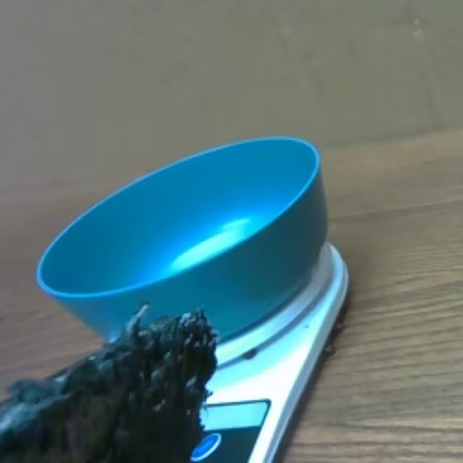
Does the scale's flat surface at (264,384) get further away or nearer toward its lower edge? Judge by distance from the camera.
nearer
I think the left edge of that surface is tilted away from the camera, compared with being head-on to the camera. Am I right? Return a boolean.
true
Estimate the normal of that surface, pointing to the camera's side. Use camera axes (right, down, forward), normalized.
x=-0.37, y=-0.79, z=-0.49
